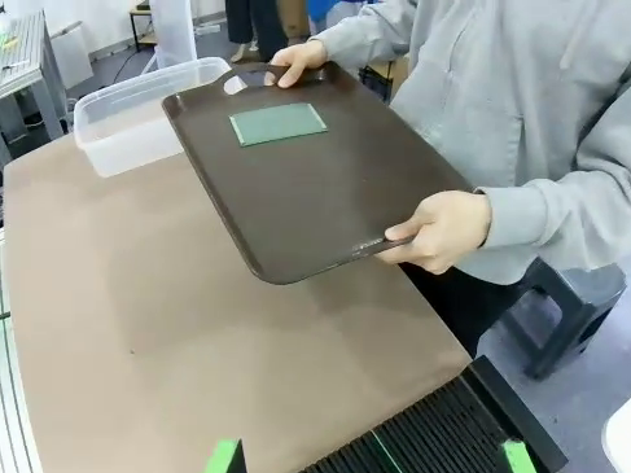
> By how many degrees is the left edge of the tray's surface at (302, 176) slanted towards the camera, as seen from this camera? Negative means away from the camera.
3
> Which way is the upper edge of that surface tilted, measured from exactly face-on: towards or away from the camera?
Away.
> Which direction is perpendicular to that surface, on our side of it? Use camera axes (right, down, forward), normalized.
x=0.05, y=-0.66, z=-0.75
